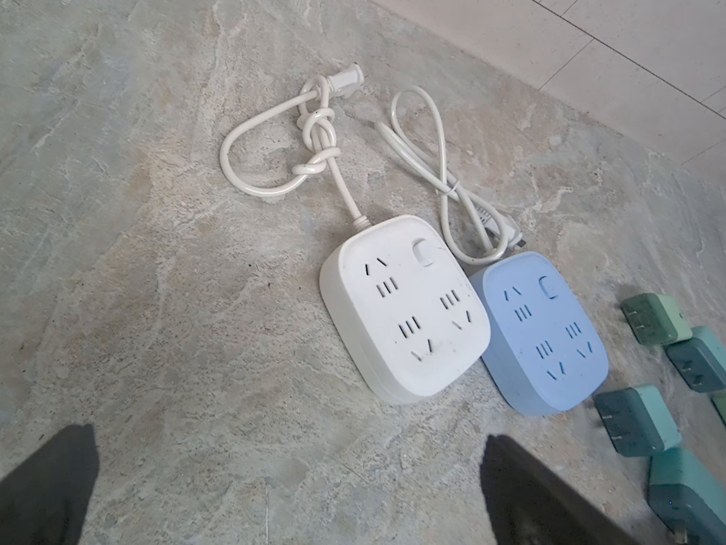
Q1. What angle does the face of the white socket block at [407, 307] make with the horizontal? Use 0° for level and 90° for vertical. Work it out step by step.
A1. Normal (right, down, forward): (0.53, -0.38, -0.76)
Up: (0.53, -0.38, -0.76)
Result: 0°

